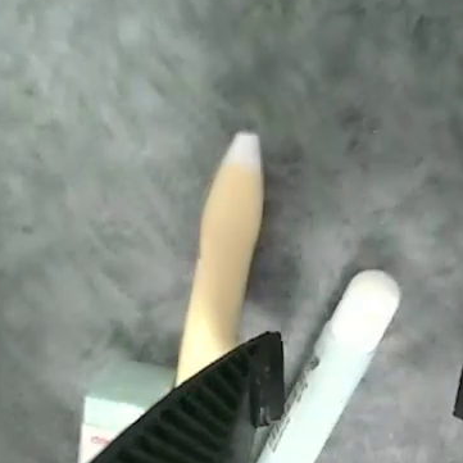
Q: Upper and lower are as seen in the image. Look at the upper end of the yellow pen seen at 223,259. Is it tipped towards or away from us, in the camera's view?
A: towards us
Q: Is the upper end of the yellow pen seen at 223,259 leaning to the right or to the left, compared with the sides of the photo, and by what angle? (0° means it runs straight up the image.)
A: to the right by 10 deg
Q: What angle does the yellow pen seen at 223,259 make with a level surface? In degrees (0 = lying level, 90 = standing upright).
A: 0 deg
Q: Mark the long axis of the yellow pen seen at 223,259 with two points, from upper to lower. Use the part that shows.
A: 246,132 and 200,387
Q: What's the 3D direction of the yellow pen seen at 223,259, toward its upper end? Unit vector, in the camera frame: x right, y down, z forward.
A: [0.17, -0.92, -0.34]
